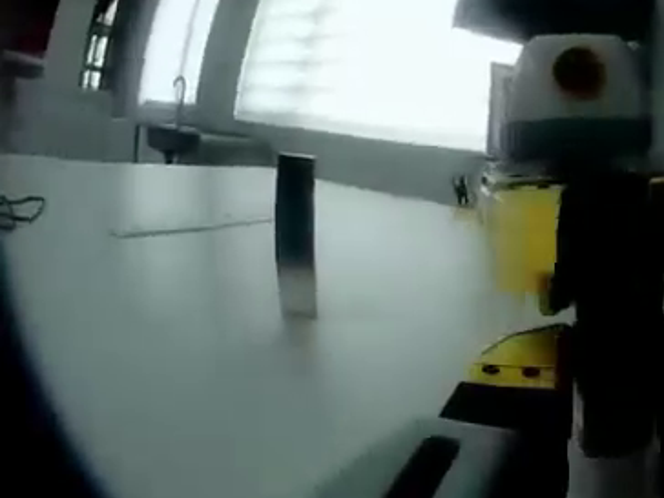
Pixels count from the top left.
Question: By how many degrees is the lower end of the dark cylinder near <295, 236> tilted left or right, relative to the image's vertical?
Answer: 0 degrees

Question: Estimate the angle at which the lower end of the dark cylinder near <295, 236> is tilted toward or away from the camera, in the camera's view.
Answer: away from the camera by 16 degrees

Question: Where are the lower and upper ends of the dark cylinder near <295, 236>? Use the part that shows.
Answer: <299, 318> and <299, 154>

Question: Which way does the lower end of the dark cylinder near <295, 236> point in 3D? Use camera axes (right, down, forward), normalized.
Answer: x=-0.04, y=0.96, z=0.29

